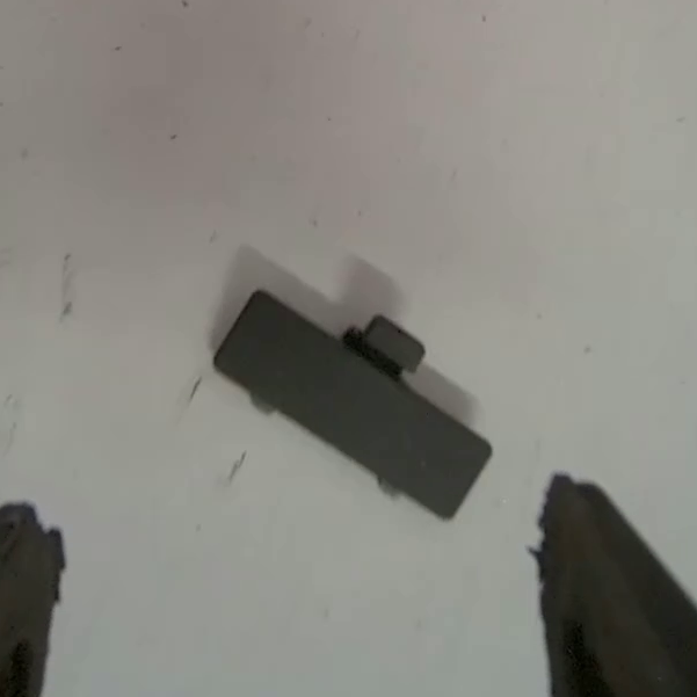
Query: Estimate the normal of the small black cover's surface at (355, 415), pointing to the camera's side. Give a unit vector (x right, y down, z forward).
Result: [0.39, 0.14, -0.91]
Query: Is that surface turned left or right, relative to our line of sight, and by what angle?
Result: Right by 24 deg.
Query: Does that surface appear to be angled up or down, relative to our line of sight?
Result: Down.
